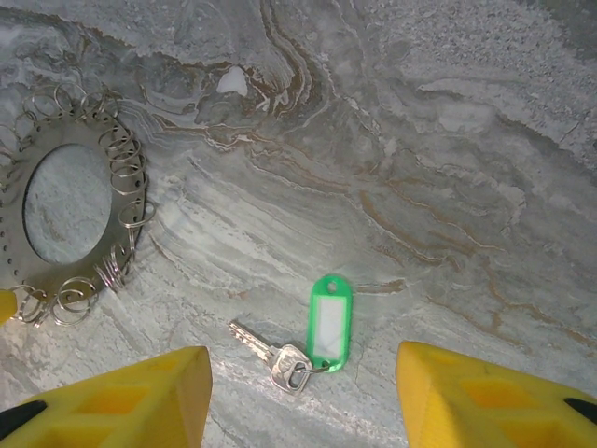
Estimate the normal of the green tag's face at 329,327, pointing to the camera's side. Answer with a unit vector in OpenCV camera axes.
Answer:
(-0.37, -0.11, -0.92)
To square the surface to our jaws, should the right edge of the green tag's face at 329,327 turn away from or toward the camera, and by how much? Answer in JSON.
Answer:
{"turn": "away", "degrees": 21}
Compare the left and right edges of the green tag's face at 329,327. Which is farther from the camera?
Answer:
the left edge
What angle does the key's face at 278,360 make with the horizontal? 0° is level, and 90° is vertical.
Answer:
6 degrees
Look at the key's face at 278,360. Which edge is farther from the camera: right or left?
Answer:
the left edge
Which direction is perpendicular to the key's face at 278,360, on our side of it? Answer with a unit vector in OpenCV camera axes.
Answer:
(-0.41, -0.05, -0.91)
